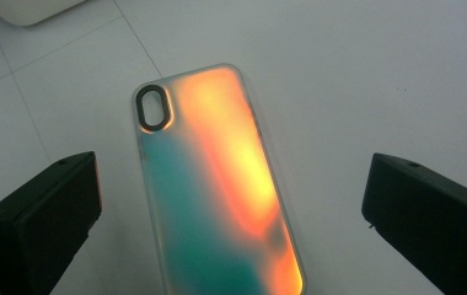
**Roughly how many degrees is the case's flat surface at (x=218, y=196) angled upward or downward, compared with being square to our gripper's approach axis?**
33° up

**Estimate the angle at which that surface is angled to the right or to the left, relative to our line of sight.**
0°

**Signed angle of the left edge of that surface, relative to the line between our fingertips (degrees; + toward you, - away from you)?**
-3

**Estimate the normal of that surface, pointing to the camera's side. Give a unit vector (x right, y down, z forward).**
x=0.05, y=-0.26, z=-0.96

